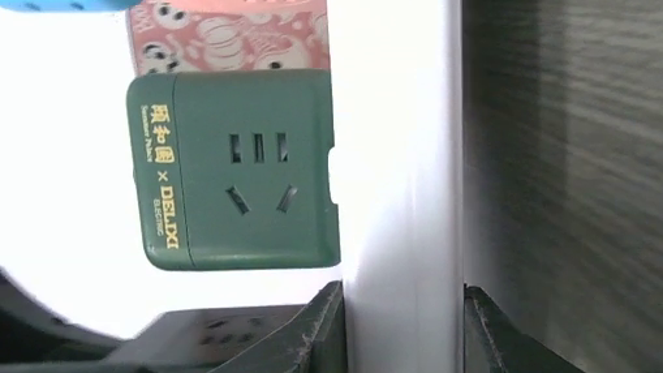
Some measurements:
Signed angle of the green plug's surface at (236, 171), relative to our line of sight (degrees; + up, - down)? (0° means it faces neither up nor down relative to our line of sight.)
-6
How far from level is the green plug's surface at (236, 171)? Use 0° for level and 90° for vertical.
69°
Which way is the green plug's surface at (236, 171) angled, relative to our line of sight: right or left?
Left
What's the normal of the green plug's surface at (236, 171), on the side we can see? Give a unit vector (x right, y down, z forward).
[-0.20, 0.12, -0.97]
